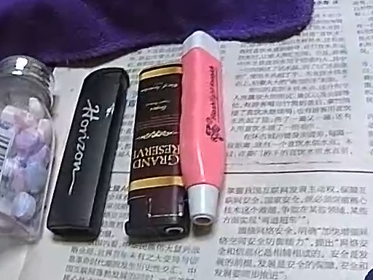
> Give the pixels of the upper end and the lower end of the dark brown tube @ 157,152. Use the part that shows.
157,63 and 158,240
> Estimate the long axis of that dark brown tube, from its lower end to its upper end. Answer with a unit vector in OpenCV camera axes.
(-0.04, -0.81, 0.59)
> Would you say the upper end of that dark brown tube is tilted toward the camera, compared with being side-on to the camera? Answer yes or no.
no
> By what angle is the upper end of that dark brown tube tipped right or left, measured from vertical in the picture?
0°
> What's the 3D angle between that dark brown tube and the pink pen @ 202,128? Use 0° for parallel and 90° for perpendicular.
3°
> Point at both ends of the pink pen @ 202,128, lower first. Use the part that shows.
204,226 and 200,30
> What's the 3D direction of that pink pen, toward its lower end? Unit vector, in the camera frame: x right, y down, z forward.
(-0.01, 0.83, -0.56)
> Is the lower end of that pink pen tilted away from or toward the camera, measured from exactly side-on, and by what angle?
37° toward
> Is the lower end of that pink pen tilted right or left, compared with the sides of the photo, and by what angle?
1° right
